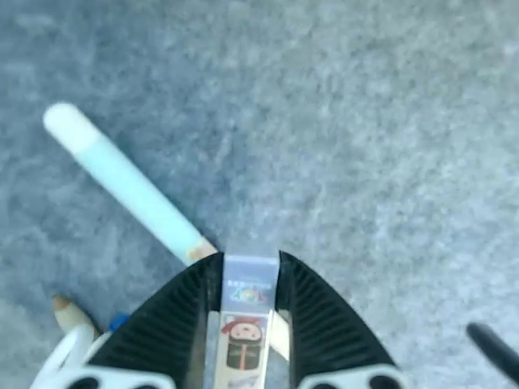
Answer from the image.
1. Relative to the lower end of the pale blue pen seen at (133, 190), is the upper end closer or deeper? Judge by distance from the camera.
Closer
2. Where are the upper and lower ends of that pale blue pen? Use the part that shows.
(49, 106) and (205, 262)
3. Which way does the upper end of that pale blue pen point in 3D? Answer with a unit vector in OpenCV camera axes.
x=-0.59, y=-0.72, z=-0.36
